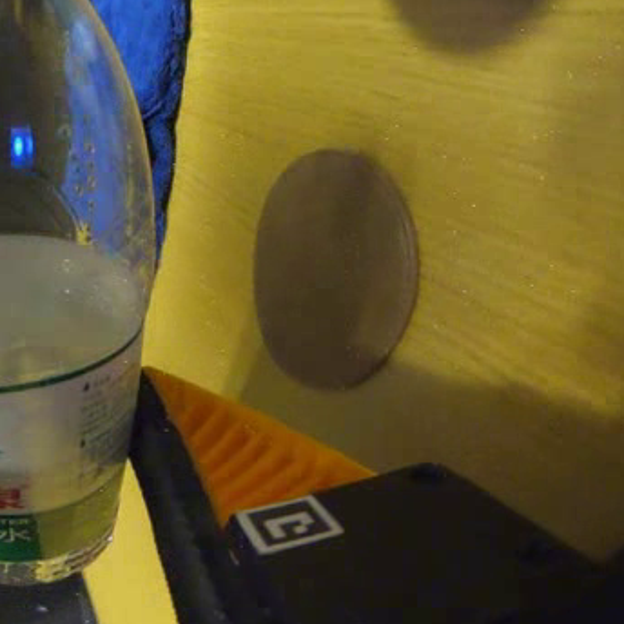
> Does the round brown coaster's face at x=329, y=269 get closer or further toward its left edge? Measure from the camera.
further
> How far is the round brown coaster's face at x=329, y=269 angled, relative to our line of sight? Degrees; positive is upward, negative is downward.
-4
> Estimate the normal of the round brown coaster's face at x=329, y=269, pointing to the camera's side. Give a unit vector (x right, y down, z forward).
[-0.79, 0.07, -0.61]
